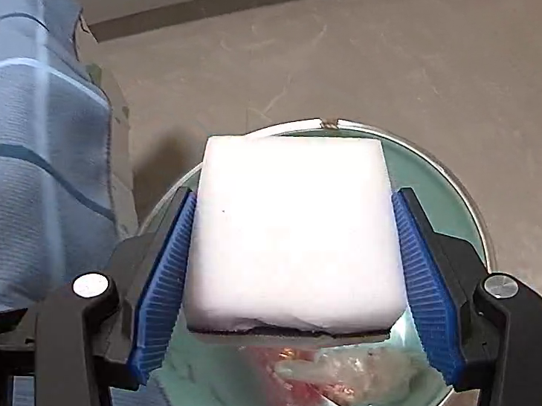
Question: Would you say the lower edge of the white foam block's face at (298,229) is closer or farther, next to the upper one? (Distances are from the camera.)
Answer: Closer

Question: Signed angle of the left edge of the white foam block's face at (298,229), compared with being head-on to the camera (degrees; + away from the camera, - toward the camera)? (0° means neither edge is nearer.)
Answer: -3

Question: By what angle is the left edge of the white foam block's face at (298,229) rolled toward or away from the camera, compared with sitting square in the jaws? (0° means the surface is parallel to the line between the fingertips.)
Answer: 2° toward

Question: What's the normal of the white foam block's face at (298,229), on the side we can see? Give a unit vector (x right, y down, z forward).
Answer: (0.00, -0.57, -0.83)

